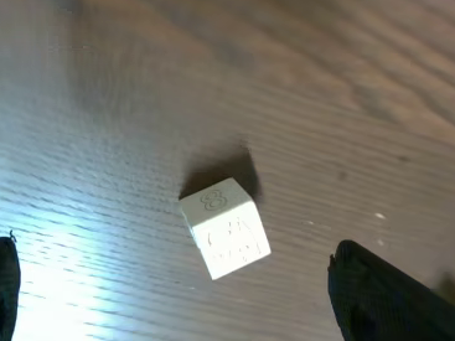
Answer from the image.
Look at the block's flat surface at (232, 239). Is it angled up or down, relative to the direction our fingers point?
up
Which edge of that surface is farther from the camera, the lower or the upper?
lower
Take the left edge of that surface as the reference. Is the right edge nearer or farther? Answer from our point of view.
farther
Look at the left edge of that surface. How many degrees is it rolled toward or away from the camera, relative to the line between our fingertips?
11 deg toward
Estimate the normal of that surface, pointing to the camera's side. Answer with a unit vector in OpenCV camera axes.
x=0.31, y=0.32, z=-0.90
